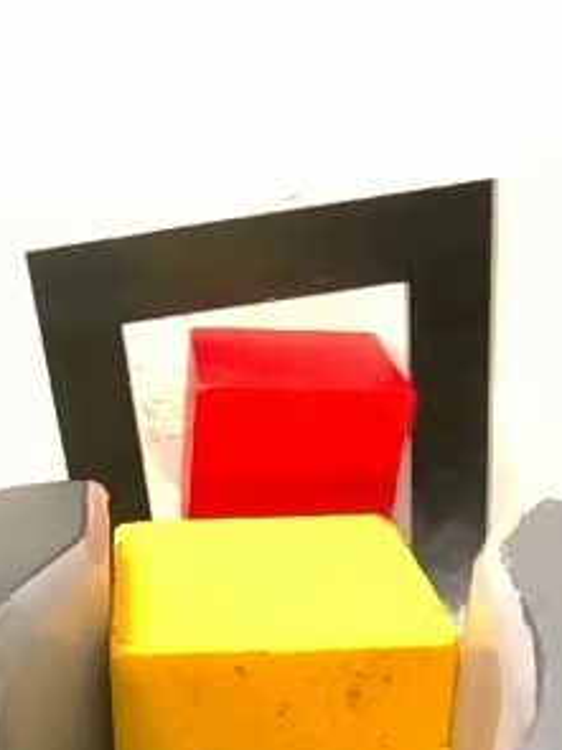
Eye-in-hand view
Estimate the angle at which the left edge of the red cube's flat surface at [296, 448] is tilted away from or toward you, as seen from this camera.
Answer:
toward by 8°
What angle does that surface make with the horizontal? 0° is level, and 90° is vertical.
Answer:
1°
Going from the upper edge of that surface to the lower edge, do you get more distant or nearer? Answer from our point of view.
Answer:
more distant
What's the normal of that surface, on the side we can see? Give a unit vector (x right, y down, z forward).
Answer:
[0.11, 0.29, -0.95]
